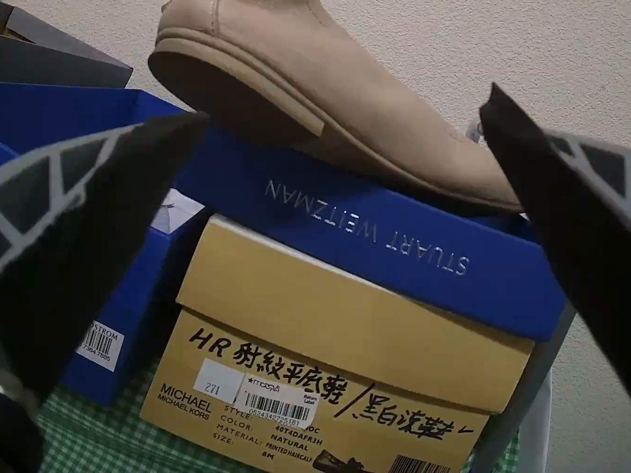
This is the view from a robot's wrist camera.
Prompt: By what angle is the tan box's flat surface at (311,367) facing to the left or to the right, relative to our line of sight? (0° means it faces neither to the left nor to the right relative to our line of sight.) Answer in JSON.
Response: {"direction": "left", "degrees": 6}

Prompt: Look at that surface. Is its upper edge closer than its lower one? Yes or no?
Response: yes

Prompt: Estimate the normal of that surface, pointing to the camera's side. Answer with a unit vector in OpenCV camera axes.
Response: (-0.09, 0.33, -0.94)

